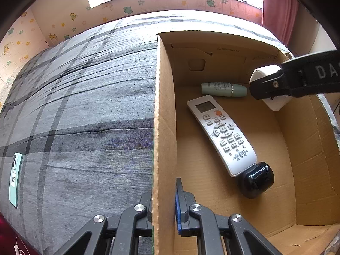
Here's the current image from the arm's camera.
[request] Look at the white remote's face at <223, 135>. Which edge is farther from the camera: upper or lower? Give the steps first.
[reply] Normal (right, down, forward): [-0.12, -0.59, -0.79]
Result: the upper edge
